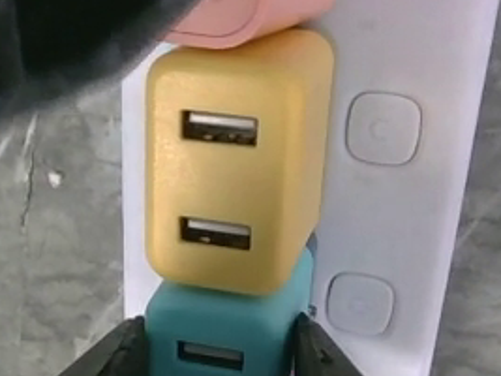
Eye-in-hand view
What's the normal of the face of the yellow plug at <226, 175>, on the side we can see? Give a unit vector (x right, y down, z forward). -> [-0.17, 0.30, -0.94]
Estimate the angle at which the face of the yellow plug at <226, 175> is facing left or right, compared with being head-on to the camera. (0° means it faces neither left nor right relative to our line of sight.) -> left by 12°
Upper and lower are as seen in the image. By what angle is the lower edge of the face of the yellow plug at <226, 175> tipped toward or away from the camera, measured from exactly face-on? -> away from the camera by 17°
